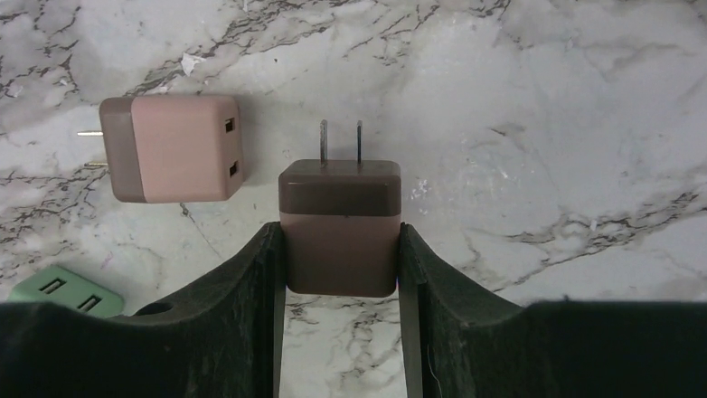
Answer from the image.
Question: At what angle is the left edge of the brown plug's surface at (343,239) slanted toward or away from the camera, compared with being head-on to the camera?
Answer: Away by 6°

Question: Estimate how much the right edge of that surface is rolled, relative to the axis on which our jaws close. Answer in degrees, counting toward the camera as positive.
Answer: 3

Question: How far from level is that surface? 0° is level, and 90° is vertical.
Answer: 2°

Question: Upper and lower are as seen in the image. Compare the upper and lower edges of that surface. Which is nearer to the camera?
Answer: Upper

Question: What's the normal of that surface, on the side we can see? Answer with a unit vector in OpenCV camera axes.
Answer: (-0.07, 0.28, -0.96)

